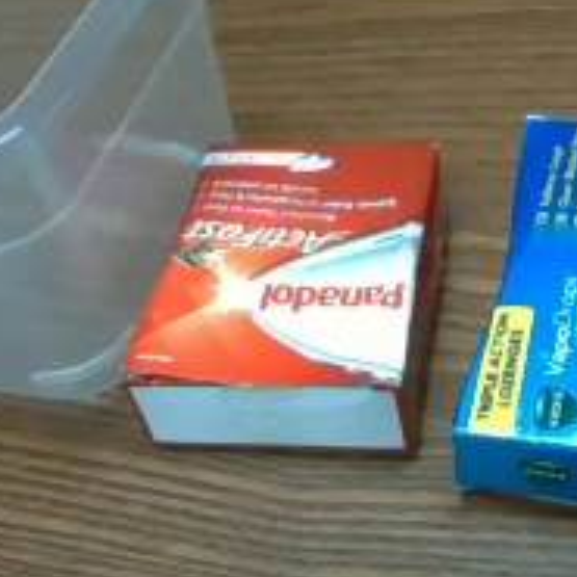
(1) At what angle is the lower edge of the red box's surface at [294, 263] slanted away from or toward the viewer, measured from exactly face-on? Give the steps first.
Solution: Normal (right, down, forward): (-0.21, -0.66, -0.72)
Result: 44° toward.
